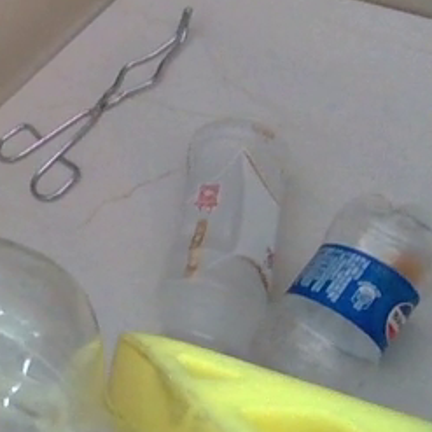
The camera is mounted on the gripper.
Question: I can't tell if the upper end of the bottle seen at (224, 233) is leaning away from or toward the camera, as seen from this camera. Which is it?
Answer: Away

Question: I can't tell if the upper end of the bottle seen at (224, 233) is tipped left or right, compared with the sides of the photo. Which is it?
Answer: Right

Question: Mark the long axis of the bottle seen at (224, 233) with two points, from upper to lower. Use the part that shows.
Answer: (241, 119) and (207, 348)

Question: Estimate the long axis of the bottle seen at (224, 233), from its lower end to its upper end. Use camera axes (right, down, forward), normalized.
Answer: (0.15, -0.87, 0.47)

